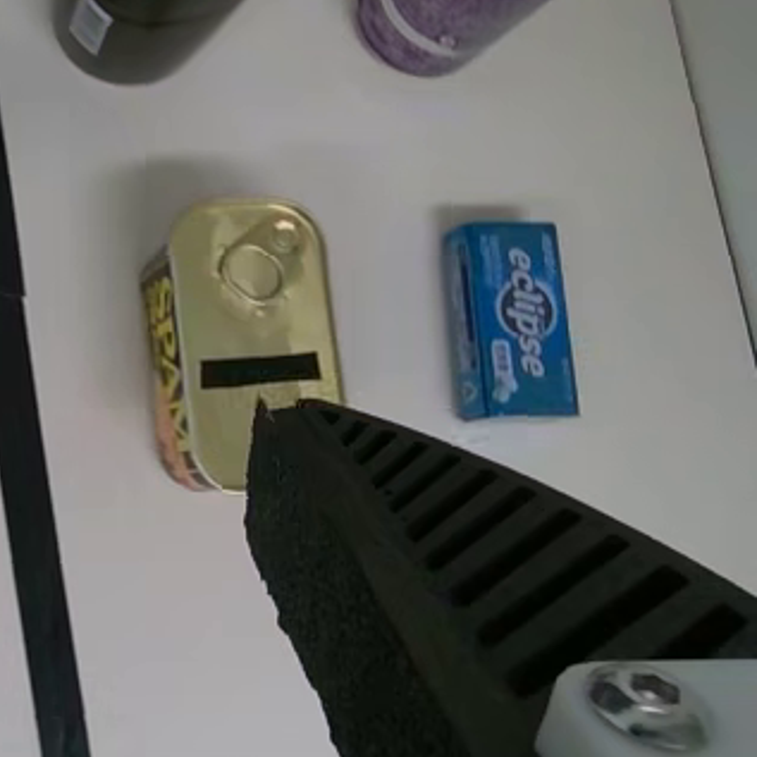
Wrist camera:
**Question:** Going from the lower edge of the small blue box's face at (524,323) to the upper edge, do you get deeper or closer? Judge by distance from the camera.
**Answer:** Deeper.

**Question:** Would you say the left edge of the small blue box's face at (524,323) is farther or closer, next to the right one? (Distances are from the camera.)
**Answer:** Closer.

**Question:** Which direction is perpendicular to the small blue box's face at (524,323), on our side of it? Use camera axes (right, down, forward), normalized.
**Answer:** (0.45, -0.16, -0.88)

